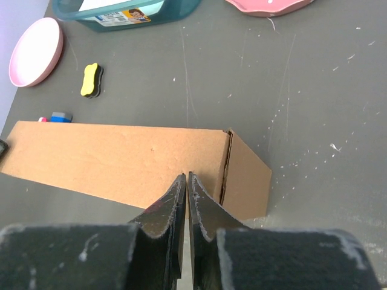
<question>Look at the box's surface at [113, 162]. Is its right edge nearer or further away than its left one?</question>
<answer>nearer</answer>
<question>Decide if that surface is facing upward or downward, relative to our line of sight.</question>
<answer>up</answer>
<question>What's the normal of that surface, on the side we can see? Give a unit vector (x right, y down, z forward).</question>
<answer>[-0.40, -0.34, -0.85]</answer>
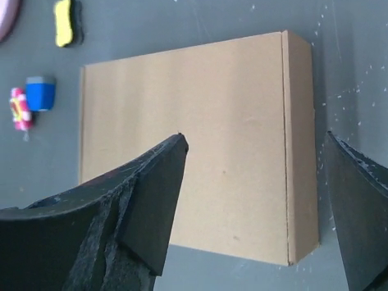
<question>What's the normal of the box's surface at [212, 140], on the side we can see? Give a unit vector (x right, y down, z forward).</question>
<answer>[-0.63, 0.05, -0.78]</answer>
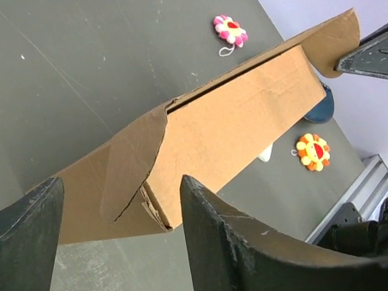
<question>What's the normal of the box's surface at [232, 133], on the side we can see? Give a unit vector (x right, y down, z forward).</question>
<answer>[0.67, -0.27, -0.69]</answer>
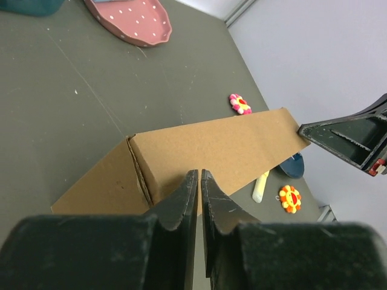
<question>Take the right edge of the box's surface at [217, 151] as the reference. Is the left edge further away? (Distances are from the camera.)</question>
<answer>nope</answer>
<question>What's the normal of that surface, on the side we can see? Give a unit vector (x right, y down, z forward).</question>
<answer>[0.60, -0.45, -0.66]</answer>
